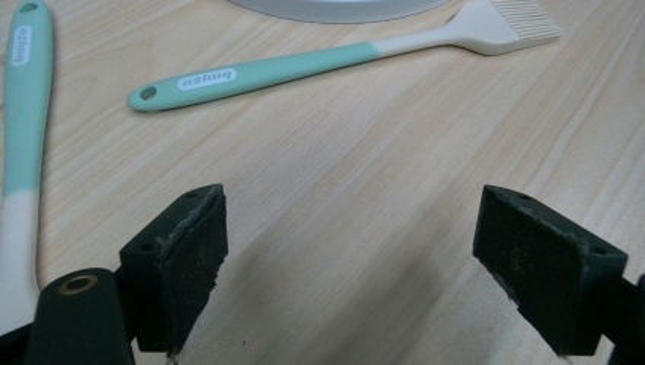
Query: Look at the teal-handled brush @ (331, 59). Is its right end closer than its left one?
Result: No
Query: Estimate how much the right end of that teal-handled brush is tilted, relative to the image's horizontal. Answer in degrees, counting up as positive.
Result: 12
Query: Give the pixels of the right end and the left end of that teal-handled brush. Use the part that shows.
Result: (561, 12) and (127, 102)
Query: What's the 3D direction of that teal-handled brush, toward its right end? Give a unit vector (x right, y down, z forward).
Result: [0.95, -0.26, 0.16]
